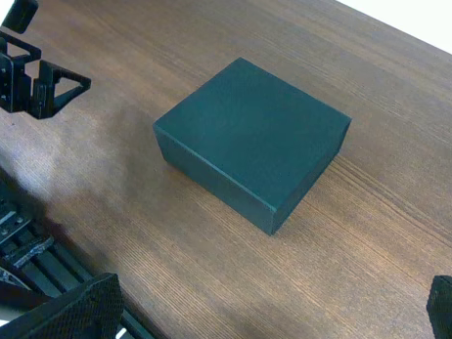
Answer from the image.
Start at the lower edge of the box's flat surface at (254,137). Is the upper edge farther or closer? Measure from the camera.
farther

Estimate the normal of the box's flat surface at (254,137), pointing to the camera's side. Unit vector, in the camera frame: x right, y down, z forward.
[-0.06, -0.53, -0.85]

